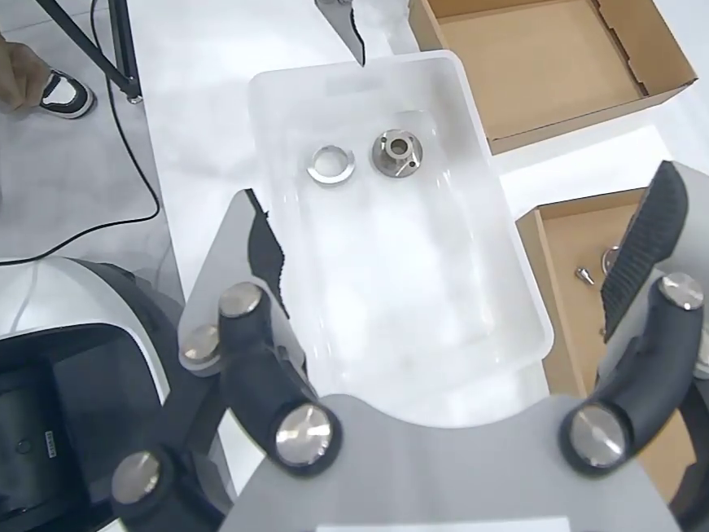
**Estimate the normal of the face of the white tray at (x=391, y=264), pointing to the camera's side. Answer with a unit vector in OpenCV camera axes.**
x=-0.01, y=-0.06, z=-1.00

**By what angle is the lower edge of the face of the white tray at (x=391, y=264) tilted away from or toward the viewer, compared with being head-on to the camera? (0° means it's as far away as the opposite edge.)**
3 degrees toward the viewer

